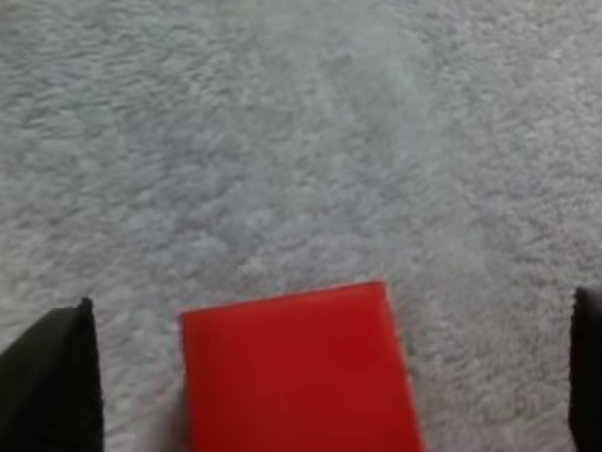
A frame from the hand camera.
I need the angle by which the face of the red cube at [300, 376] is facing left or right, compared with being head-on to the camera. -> 4° right
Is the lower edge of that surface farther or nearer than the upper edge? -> Nearer
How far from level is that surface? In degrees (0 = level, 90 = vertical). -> 2°
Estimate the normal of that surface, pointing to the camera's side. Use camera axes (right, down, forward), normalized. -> x=0.06, y=-0.39, z=-0.92
